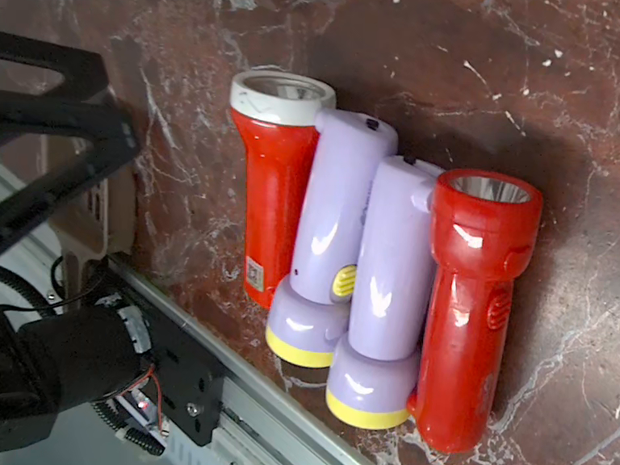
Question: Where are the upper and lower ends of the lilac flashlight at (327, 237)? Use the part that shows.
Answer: (357, 111) and (296, 365)

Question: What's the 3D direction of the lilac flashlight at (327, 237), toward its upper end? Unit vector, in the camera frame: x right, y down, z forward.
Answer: x=0.21, y=-0.90, z=-0.38

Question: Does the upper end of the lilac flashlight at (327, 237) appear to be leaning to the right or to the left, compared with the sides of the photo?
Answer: Right.

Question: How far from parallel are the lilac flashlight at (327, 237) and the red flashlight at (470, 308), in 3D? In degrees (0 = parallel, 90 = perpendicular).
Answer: 12°.

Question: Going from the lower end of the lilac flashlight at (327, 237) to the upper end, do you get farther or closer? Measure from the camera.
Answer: Closer.

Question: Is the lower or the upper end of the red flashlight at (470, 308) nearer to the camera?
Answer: Upper.

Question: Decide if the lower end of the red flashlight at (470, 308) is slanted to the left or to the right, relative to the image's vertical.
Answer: Left.

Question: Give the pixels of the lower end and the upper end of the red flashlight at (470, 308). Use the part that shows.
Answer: (447, 453) and (491, 171)

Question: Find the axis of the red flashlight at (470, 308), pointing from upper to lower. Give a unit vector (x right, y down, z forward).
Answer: x=-0.02, y=0.90, z=0.44

